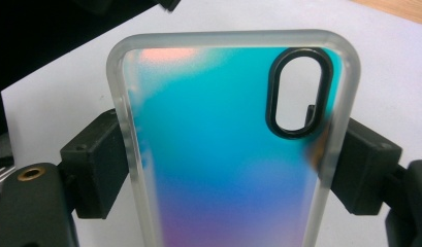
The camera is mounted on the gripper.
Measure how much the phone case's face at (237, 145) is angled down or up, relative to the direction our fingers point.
3 degrees down.
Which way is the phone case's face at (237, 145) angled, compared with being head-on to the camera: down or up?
Down.
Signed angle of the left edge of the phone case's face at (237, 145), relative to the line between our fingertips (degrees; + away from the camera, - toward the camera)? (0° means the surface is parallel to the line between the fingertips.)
5
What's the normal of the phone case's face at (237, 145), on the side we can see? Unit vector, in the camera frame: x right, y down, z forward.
(-0.05, 0.36, -0.93)
